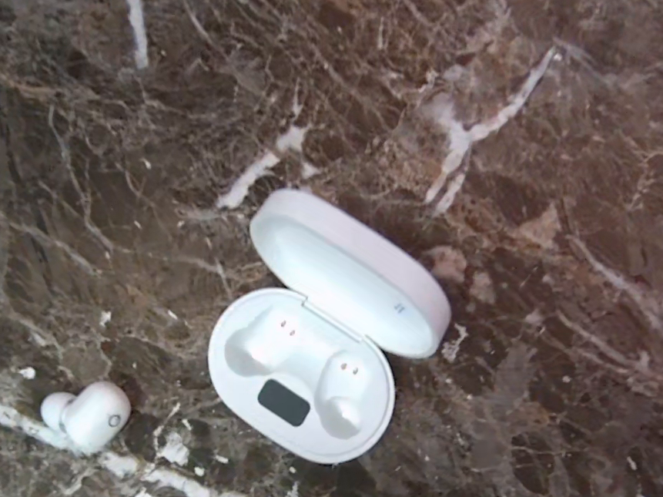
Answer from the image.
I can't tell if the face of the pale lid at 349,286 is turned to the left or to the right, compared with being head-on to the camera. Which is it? Left.
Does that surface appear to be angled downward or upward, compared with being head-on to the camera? Down.
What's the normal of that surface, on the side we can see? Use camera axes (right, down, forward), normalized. x=-0.51, y=0.74, z=-0.44
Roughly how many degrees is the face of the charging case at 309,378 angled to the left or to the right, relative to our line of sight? Right by 2°.
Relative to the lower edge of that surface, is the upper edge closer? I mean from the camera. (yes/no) No.
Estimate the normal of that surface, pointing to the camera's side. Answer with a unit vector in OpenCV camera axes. x=0.07, y=-0.45, z=-0.89
